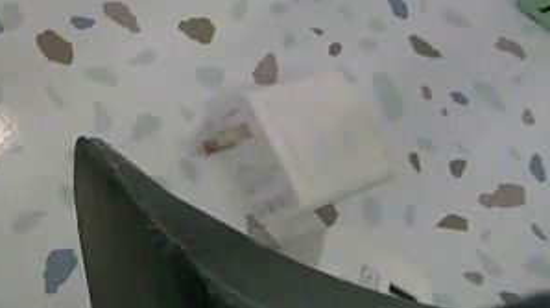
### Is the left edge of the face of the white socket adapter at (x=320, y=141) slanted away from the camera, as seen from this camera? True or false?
false

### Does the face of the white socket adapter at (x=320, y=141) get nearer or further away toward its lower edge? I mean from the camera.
nearer

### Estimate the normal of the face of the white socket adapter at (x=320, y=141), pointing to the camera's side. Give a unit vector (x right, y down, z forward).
x=0.57, y=-0.33, z=-0.75

